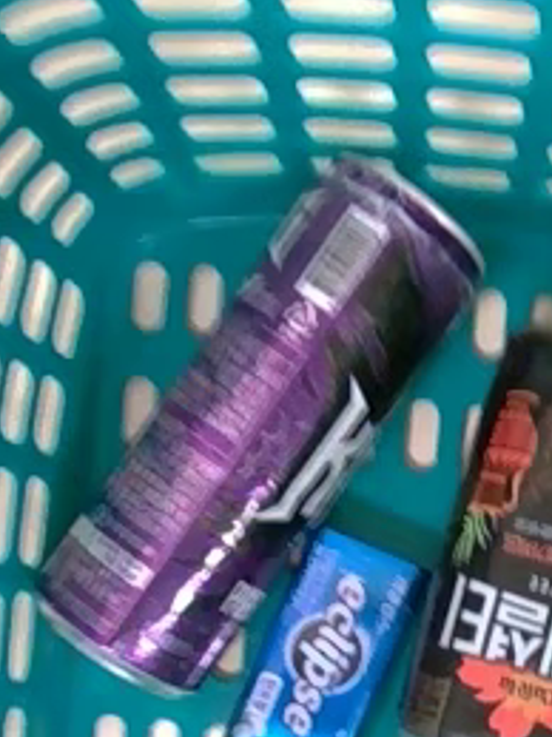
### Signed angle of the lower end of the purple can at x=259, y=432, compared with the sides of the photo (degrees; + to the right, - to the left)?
-34

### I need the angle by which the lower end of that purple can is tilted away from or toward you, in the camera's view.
0°

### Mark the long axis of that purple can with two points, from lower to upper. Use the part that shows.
x=102, y=664 and x=421, y=193

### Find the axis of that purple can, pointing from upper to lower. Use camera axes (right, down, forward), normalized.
x=-0.57, y=0.82, z=-0.06

